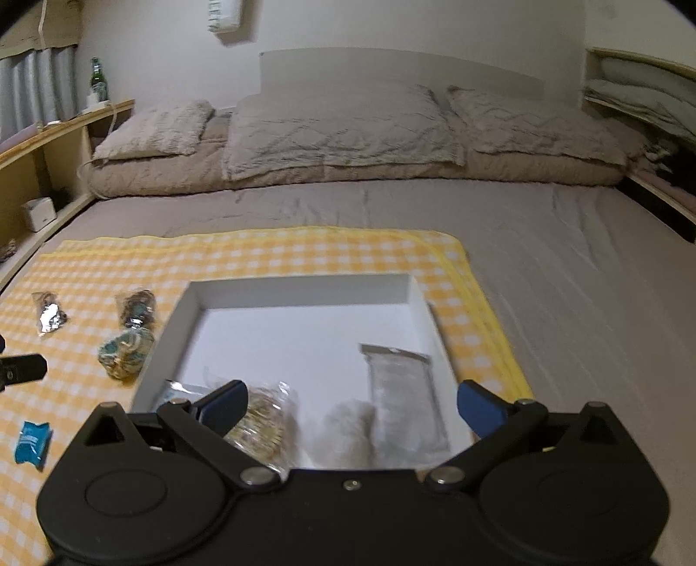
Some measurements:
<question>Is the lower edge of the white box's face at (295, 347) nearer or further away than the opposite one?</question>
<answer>Nearer</answer>
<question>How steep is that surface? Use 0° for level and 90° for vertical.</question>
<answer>1 deg</answer>
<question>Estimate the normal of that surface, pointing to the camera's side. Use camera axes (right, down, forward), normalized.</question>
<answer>(0.00, -0.80, -0.60)</answer>
